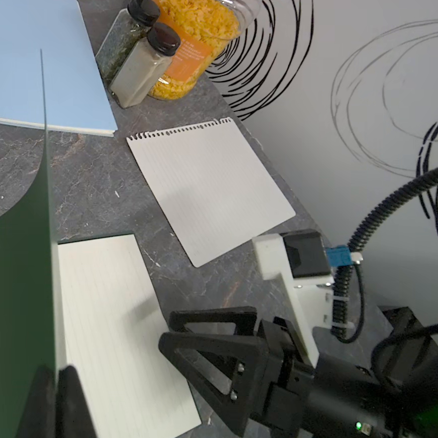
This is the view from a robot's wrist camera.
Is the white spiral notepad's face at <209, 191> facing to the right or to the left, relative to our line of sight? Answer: Right
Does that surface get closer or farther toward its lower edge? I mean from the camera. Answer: Closer
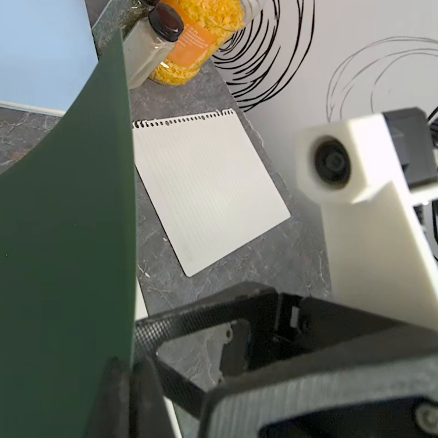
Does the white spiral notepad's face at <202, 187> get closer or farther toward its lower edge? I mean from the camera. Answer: Closer
